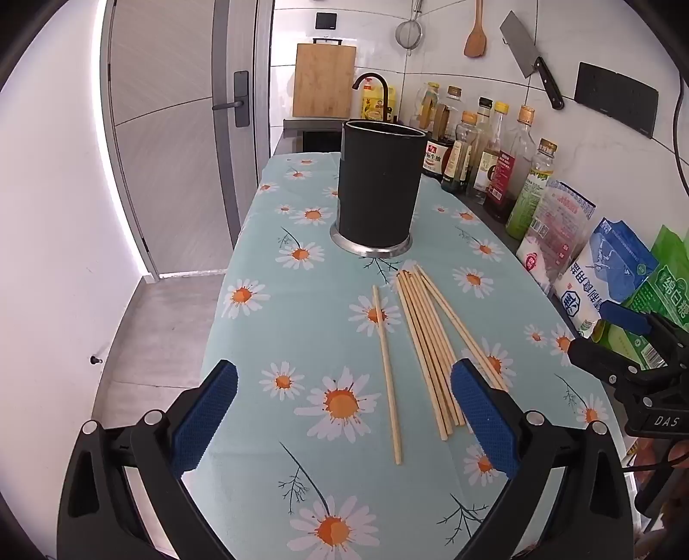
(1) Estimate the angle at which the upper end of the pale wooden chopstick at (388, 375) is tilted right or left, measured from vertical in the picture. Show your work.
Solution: Ends: upper (374, 285); lower (399, 464)
Result: 8 deg left
